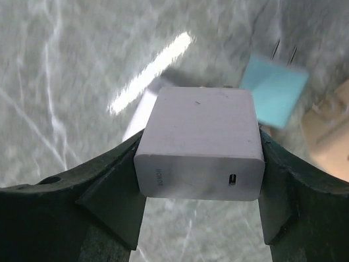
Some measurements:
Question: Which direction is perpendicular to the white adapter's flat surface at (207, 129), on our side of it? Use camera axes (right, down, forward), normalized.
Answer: x=-0.06, y=-0.79, z=-0.61

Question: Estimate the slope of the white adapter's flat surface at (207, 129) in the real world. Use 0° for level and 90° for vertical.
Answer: 82 degrees

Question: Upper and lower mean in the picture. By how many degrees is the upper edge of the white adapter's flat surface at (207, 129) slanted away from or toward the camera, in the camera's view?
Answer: Away from the camera by 52 degrees

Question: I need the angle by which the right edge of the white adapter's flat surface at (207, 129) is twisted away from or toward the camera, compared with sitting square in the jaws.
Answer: Away from the camera by 1 degree

